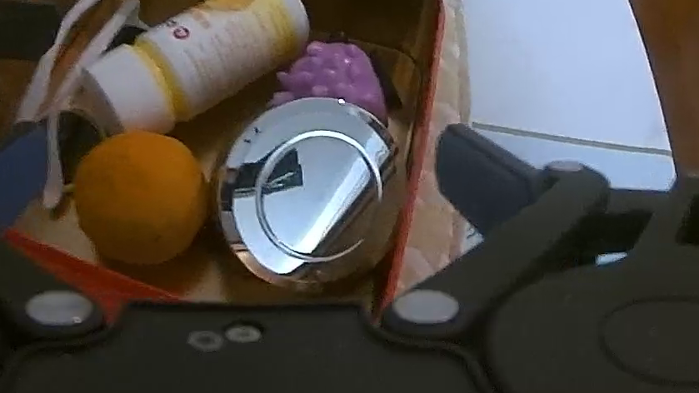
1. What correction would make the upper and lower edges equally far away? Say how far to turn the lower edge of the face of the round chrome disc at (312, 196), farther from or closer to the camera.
turn it closer to the camera by 3 deg
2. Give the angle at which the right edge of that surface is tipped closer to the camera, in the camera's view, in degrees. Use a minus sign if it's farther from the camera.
-11
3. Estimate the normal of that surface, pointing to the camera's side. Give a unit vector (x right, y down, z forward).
x=0.25, y=0.05, z=-0.97
